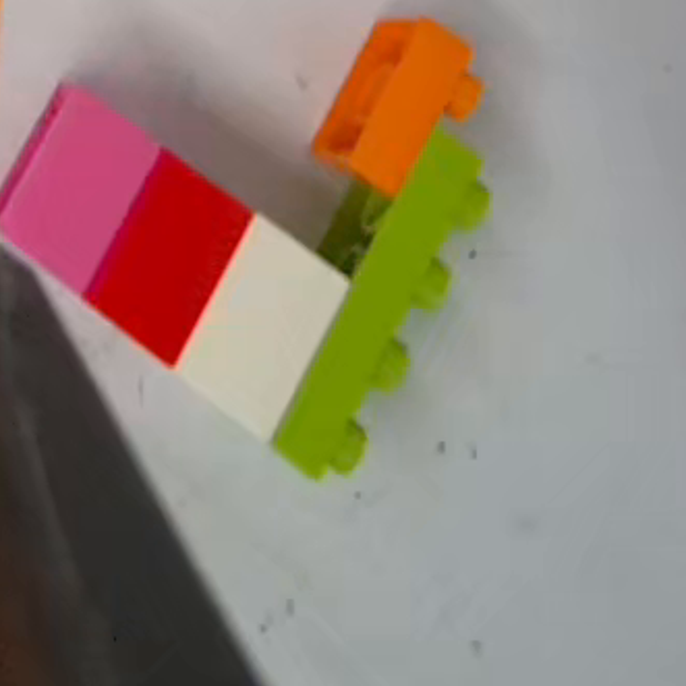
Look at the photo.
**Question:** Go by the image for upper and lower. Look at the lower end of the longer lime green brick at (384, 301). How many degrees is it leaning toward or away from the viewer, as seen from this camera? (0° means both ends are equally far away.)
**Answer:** 6° toward

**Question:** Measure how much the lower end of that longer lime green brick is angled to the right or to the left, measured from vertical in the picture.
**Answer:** 26° left

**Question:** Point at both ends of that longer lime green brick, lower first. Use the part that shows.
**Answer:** (300, 471) and (465, 137)

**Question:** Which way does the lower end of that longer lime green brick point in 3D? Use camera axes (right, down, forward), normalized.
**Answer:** (-0.52, 0.85, -0.07)

